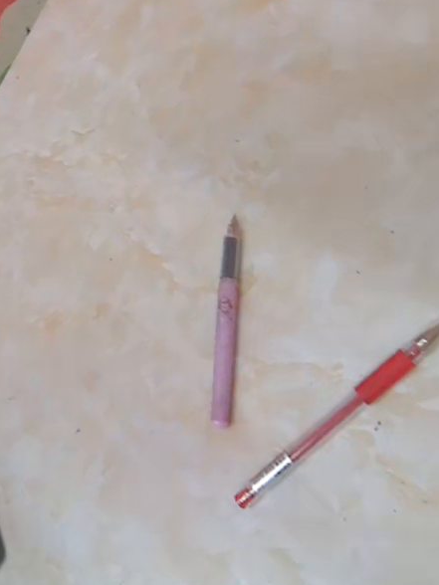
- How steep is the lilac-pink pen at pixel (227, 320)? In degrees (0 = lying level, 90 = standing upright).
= 0 degrees.
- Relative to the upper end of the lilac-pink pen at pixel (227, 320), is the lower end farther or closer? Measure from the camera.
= Closer.
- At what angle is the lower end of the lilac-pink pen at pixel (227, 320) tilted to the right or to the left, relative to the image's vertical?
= Left by 4 degrees.
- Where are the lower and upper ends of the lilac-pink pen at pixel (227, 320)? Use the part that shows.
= (220, 427) and (233, 216)
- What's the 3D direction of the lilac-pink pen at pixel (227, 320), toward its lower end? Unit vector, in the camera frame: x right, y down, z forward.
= x=-0.07, y=0.95, z=-0.31
